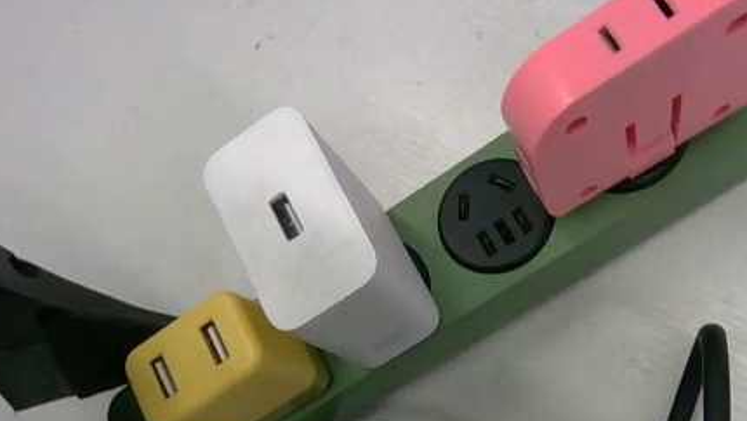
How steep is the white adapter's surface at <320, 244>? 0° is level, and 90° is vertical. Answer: 2°
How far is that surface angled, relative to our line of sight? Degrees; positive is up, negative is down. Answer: 17
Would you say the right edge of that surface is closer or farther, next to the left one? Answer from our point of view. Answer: closer
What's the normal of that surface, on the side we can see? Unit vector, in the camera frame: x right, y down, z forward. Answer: [-0.37, -0.31, -0.88]
